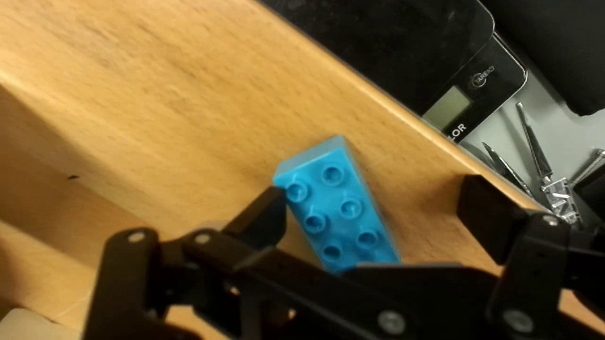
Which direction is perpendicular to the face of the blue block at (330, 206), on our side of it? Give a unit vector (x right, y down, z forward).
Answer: [-0.08, 0.28, -0.96]
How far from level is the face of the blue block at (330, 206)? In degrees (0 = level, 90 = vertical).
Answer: 5 degrees
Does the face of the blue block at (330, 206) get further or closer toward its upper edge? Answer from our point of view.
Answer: closer
